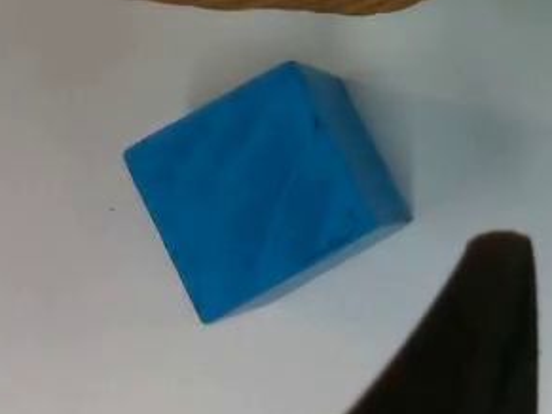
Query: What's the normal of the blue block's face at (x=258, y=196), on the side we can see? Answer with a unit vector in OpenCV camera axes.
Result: [-0.28, 0.01, -0.96]
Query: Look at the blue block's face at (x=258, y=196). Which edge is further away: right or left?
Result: Left
